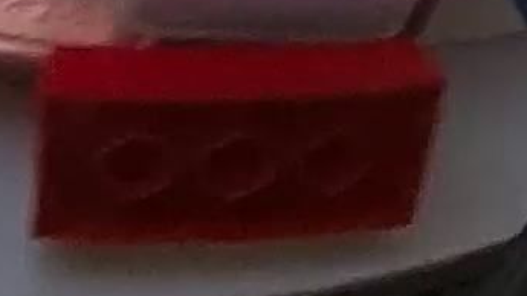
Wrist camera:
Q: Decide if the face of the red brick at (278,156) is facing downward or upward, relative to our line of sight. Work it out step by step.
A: Normal (right, down, forward): (0.14, 0.56, -0.82)
Result: Downward
